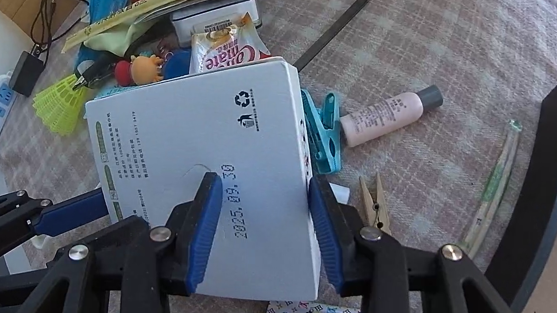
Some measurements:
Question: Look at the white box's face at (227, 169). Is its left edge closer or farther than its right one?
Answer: Farther.

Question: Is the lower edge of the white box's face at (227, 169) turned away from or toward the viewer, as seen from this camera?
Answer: Away.

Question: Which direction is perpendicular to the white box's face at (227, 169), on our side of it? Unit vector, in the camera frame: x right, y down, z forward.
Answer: x=-0.18, y=0.24, z=-0.95

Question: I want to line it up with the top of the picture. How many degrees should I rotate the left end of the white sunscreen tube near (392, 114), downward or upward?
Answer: Turn it 23 degrees up.

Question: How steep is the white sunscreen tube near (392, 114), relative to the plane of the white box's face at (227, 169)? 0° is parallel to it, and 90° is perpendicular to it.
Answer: 8 degrees.

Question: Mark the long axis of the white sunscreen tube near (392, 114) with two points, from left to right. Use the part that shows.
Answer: (343, 134) and (440, 92)

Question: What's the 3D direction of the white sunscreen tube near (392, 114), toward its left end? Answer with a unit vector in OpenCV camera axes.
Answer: x=-0.94, y=0.33, z=0.11

